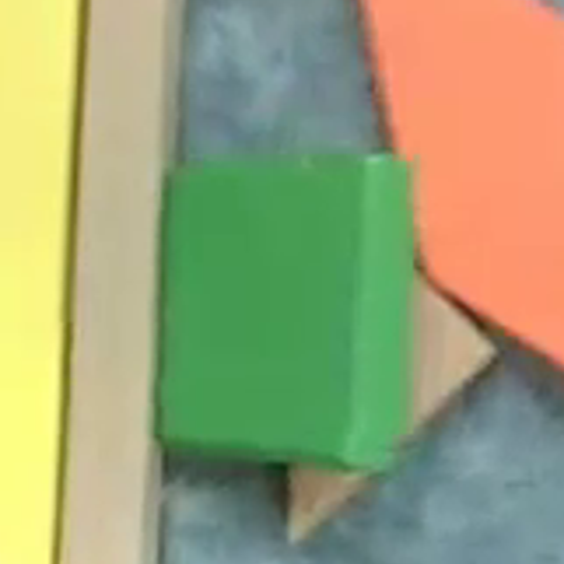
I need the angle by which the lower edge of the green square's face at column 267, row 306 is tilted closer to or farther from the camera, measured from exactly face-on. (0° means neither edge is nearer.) Closer to the camera by 6 deg
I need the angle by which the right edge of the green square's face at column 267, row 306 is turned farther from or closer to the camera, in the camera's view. Closer to the camera by 42 deg
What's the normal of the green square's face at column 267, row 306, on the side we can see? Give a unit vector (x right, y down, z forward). [-0.66, -0.09, -0.75]
